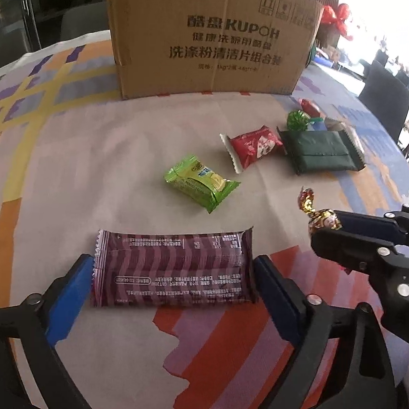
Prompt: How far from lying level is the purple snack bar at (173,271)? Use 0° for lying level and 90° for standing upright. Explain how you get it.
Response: Ends: left (92,267); right (254,267)
Axis, right to left (right, down, forward): x=-0.99, y=0.01, z=-0.12
Up: x=0.15, y=-0.50, z=-0.85
Result: 3°

